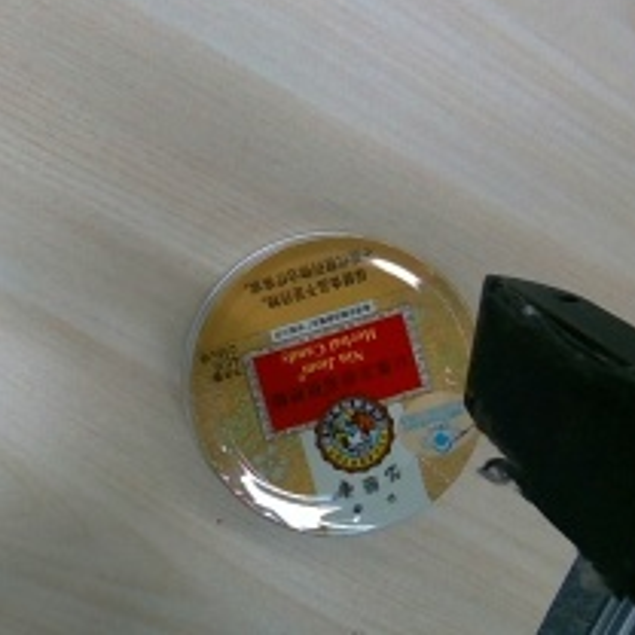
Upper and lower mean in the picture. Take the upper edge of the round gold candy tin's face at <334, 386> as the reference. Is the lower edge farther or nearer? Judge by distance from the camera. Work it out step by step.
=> Normal (right, down, forward): x=0.28, y=0.08, z=-0.96
Result: farther
